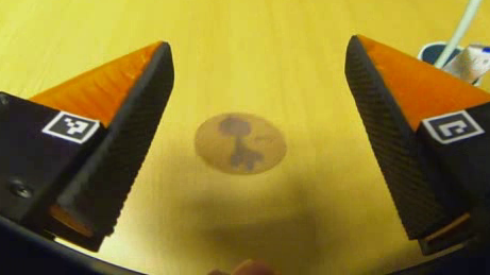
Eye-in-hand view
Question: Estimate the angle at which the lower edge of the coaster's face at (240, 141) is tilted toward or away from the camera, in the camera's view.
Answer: toward by 22°

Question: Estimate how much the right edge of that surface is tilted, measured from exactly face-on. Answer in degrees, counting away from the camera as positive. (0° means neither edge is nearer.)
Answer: 11

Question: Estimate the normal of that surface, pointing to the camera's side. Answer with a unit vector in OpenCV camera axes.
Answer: [0.19, -0.38, -0.90]

